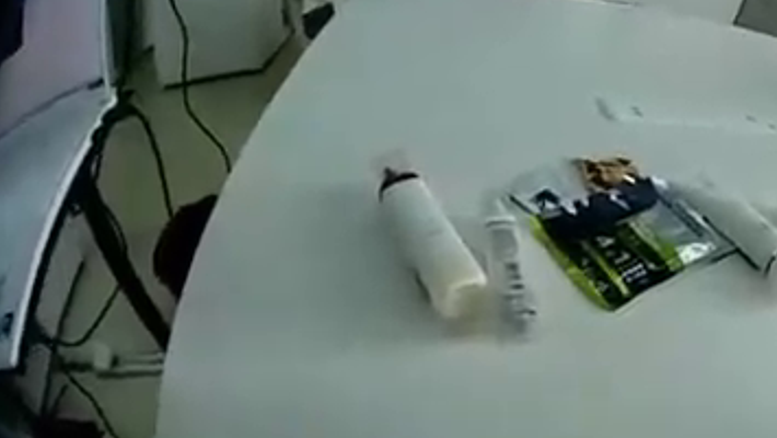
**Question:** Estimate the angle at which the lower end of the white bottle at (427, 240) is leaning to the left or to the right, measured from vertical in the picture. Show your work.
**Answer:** Ends: lower (473, 312); upper (385, 165)
Result: 31° right.

